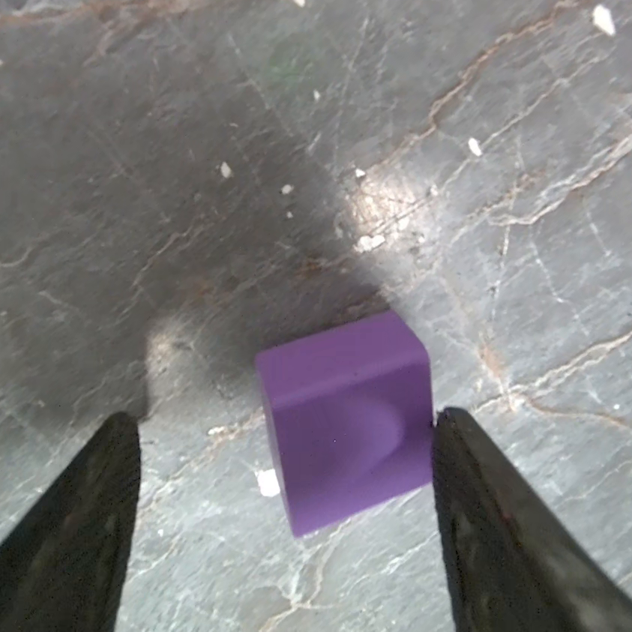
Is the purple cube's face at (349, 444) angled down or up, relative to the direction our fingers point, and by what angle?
Up by 15°.
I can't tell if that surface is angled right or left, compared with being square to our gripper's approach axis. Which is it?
Right.
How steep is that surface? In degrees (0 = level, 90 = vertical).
5°.
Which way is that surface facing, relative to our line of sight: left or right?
Right.
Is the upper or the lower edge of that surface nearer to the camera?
The upper edge.
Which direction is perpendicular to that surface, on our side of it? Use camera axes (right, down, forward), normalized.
(0.24, 0.46, -0.85)
